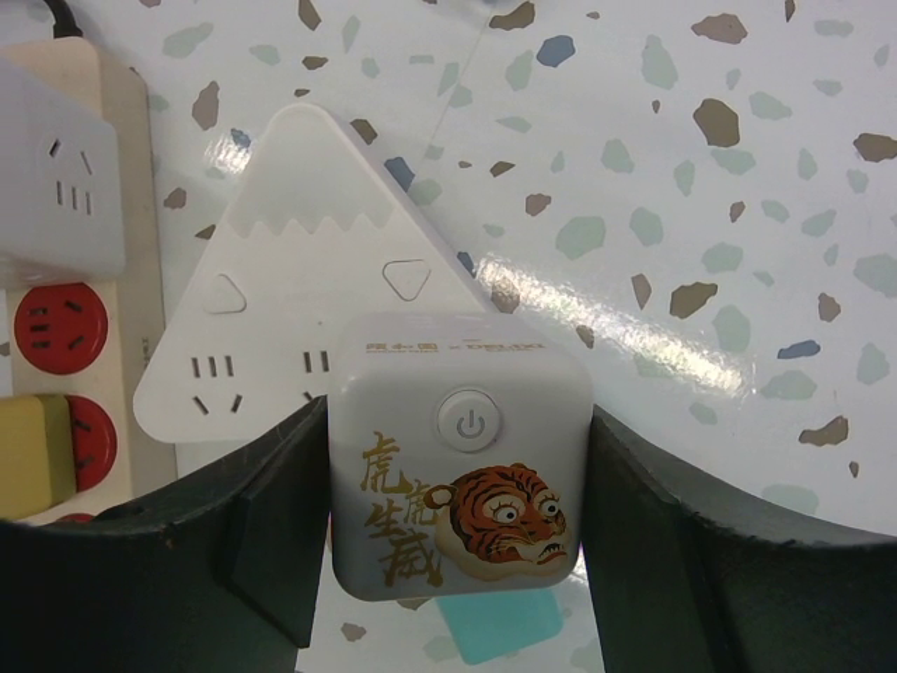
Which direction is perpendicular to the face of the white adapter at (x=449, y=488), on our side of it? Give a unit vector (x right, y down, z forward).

x=0.11, y=0.19, z=-0.98

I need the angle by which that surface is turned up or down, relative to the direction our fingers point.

up by 38°

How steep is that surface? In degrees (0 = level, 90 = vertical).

17°

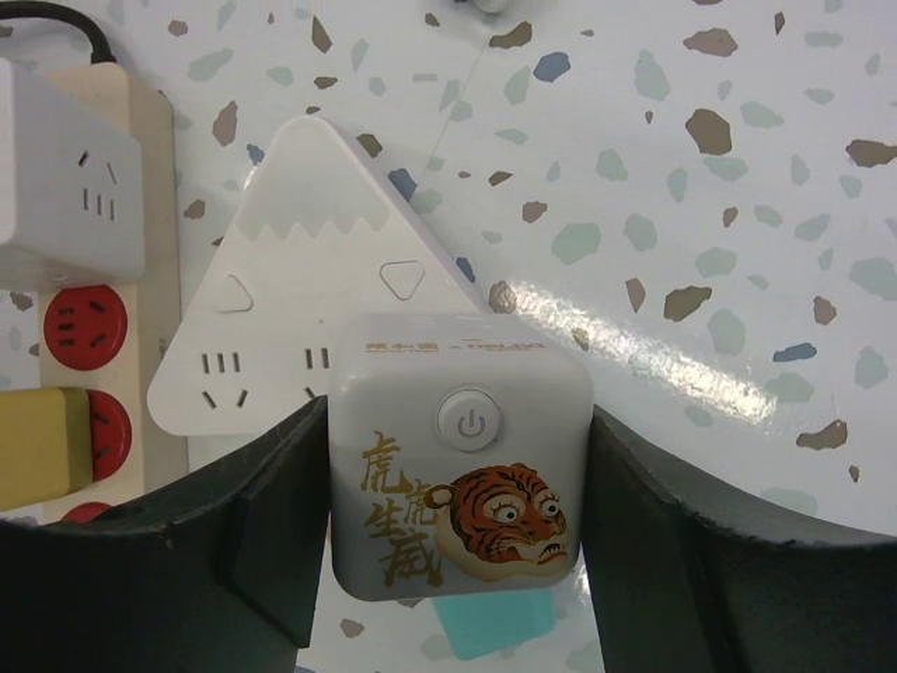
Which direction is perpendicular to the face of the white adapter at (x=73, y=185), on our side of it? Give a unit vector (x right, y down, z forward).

x=0.99, y=-0.08, z=-0.11

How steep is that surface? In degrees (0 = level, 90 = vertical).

88°

